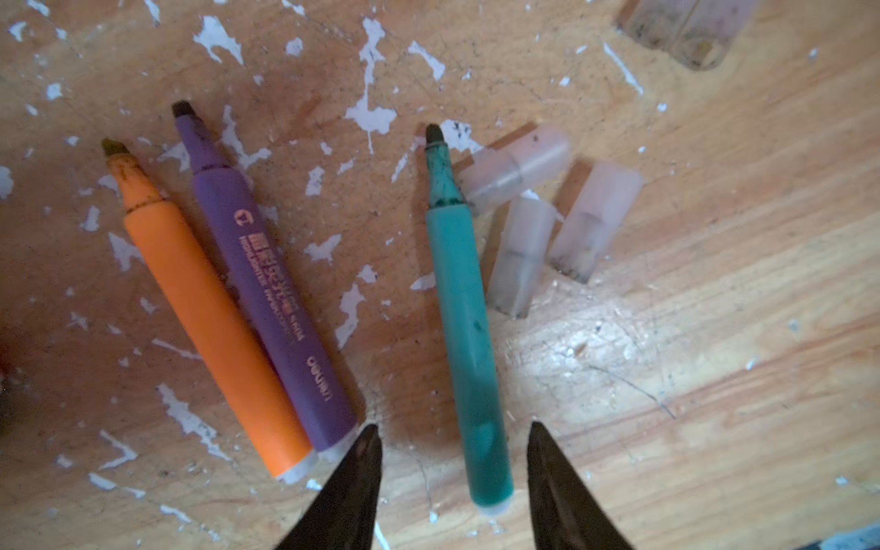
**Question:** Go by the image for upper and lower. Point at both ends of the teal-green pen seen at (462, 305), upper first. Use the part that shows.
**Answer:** (432, 124) and (497, 514)

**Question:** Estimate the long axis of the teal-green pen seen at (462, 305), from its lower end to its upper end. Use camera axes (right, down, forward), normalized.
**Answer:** x=-0.18, y=-0.98, z=-0.04

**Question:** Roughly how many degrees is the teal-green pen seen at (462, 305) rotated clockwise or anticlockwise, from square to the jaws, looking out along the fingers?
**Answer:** anticlockwise by 11 degrees

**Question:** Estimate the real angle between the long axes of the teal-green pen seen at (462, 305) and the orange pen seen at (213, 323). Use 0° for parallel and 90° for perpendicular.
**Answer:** 21 degrees

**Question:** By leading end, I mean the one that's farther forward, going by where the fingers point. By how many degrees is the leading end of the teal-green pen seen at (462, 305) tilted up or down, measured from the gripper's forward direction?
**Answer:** up by 64 degrees

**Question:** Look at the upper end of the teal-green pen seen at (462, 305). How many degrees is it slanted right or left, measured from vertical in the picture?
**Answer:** left by 9 degrees

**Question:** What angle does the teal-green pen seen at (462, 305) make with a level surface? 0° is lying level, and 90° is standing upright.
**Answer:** 3 degrees

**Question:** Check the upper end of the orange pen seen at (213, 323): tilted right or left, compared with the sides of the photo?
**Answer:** left

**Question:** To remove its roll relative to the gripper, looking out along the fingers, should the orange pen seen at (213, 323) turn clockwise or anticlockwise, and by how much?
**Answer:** turn it clockwise by 33 degrees

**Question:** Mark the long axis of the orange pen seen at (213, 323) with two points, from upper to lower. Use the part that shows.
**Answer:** (106, 139) and (302, 476)

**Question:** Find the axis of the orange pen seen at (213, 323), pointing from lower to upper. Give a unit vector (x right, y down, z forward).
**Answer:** x=-0.51, y=-0.86, z=-0.04

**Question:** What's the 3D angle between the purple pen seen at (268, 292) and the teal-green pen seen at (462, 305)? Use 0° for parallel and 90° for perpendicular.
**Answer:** 15 degrees

